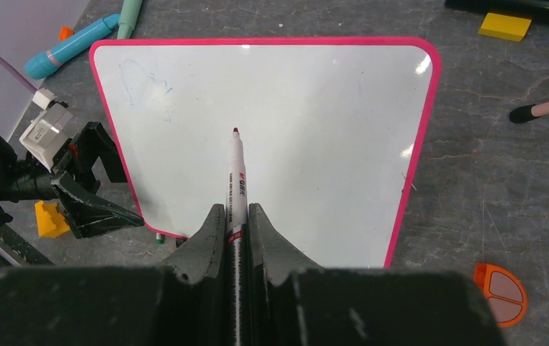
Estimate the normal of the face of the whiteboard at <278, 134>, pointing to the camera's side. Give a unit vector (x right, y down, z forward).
(-0.29, 0.53, -0.80)

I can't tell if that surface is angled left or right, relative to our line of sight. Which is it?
left

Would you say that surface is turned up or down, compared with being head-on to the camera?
down

